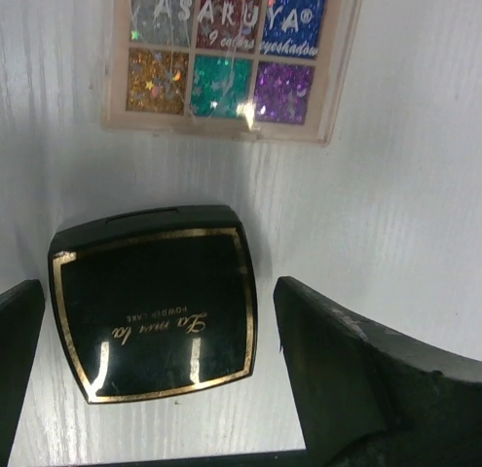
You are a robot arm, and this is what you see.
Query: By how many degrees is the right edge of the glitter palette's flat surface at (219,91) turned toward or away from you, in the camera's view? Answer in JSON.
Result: {"direction": "away", "degrees": 13}
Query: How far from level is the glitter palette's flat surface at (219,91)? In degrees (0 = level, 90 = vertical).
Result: 3°
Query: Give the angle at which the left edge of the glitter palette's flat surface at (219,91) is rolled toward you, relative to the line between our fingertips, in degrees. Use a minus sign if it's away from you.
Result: 6
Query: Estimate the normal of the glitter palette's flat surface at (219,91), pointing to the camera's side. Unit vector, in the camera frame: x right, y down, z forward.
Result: (0.27, 0.32, -0.91)
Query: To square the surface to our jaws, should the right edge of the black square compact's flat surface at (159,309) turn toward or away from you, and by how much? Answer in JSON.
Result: {"turn": "toward", "degrees": 6}
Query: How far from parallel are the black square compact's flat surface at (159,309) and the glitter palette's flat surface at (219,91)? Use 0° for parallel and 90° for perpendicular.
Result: 1°
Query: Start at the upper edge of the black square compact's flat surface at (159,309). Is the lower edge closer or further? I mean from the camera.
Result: Further
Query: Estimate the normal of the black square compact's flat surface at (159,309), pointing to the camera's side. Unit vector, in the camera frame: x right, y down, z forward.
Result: (0.27, 0.34, -0.90)
